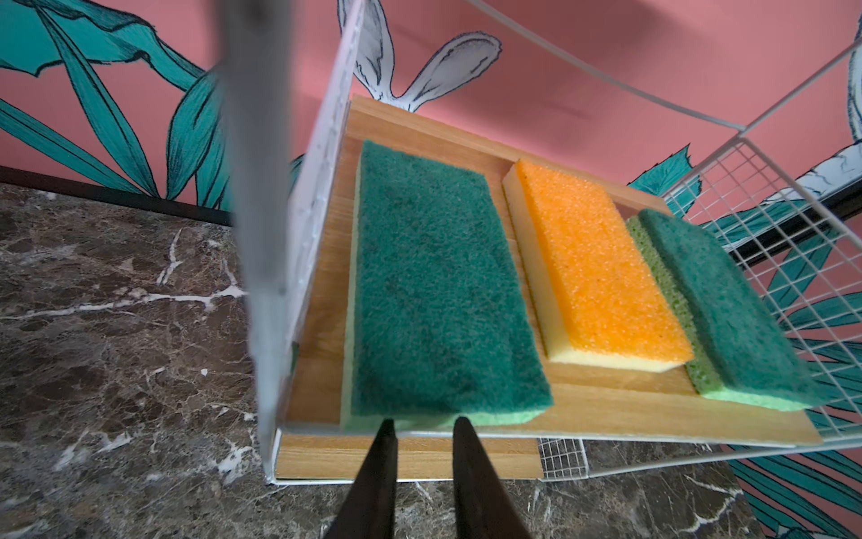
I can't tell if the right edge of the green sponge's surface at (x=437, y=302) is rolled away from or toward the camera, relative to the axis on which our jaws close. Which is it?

away

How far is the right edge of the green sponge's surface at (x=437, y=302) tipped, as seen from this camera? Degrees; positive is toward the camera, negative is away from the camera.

-21

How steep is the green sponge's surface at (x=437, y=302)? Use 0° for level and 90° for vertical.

5 deg

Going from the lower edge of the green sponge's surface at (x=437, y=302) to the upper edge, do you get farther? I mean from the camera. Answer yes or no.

yes

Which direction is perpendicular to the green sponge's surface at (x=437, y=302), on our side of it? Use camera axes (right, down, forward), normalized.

[0.30, -0.55, -0.78]

